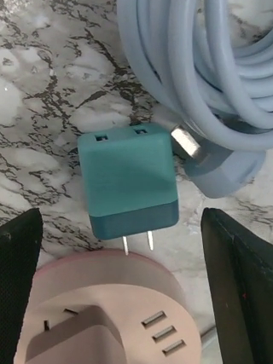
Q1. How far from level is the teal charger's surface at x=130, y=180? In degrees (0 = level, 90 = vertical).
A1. 5°

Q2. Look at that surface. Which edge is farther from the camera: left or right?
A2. the right edge

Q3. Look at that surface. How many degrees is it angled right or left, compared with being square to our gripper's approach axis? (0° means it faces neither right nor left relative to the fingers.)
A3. right by 11°

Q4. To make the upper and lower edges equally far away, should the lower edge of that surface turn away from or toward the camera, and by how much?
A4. turn it toward the camera by 17°

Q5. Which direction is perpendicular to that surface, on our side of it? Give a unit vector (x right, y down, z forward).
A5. [0.16, 0.29, -0.94]

